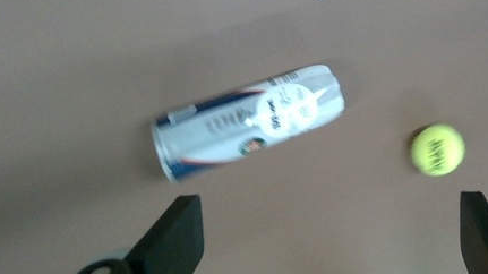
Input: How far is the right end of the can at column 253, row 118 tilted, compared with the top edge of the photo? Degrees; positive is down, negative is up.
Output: -21
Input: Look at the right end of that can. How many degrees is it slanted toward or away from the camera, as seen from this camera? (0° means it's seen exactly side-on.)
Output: 5 degrees away.
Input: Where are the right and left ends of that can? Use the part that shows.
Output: column 338, row 85 and column 157, row 155
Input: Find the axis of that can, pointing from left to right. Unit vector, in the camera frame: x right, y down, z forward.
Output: [0.93, -0.36, 0.06]
